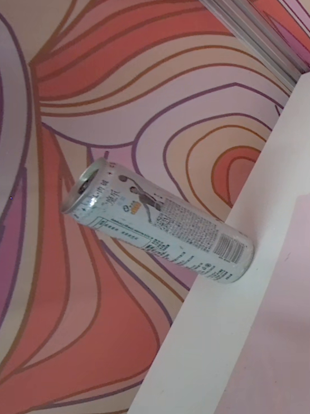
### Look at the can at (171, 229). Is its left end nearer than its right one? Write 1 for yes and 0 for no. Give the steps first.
Ends: left (75, 182); right (248, 266)
Axis, right to left (right, down, forward): (-0.84, -0.49, -0.24)
Result: 1

